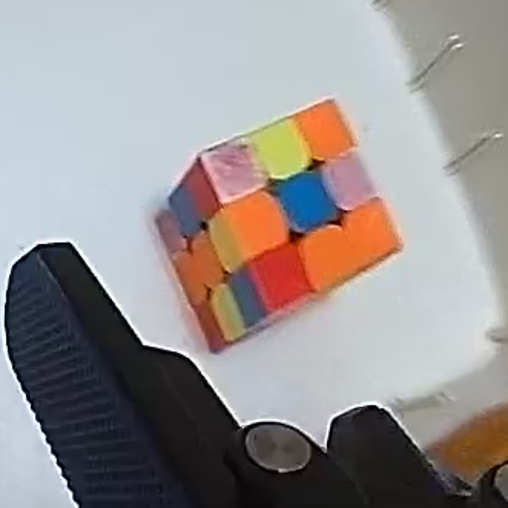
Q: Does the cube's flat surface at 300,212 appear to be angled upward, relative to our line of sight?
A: yes
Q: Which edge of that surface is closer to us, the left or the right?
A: left
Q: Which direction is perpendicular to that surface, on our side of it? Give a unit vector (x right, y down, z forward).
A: (0.35, -0.27, -0.90)
